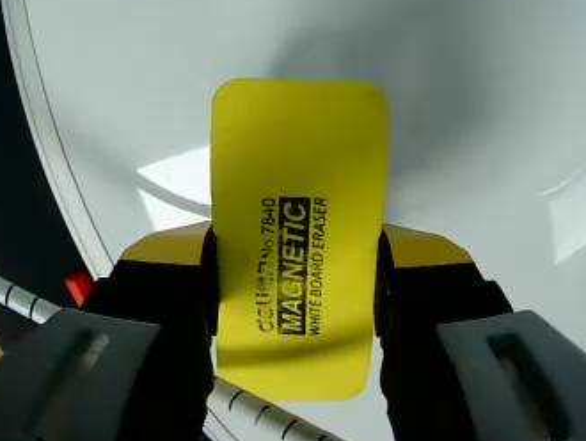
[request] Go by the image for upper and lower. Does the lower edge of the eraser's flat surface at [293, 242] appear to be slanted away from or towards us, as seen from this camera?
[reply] away from us
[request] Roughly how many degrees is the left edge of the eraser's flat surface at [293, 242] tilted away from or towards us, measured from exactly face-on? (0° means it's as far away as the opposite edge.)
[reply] towards us by 1°
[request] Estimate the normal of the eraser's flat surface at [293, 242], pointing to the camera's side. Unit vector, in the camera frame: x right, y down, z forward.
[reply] x=0.02, y=0.27, z=-0.96
